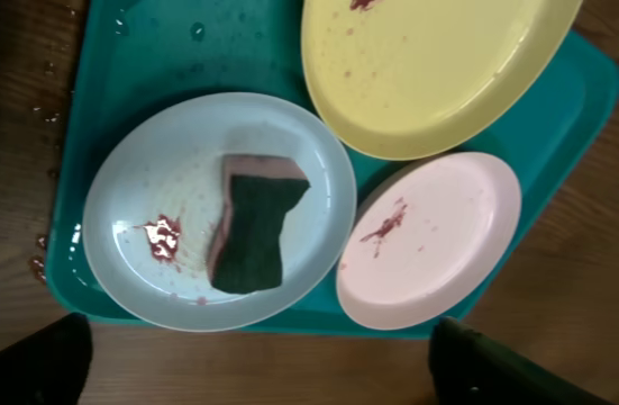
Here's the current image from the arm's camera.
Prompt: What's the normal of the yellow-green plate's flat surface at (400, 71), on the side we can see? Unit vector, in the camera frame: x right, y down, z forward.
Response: x=0.35, y=0.55, z=-0.76

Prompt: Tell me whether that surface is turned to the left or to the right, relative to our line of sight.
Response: To the right

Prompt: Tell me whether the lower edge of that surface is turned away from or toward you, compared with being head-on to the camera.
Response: Away from me

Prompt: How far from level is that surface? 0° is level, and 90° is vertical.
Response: 4°

